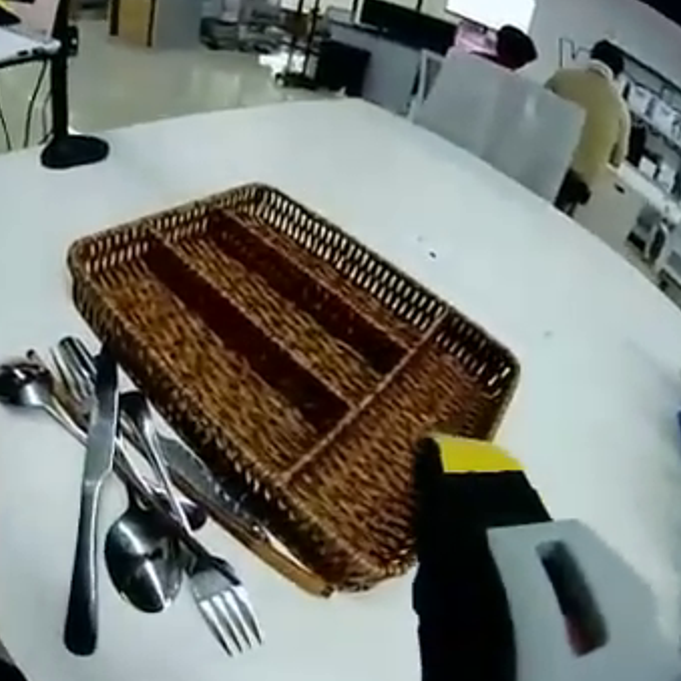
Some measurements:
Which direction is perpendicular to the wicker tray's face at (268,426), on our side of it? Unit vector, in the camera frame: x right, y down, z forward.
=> x=0.32, y=-0.64, z=-0.69
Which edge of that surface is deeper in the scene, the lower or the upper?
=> Upper
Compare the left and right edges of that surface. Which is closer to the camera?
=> Left
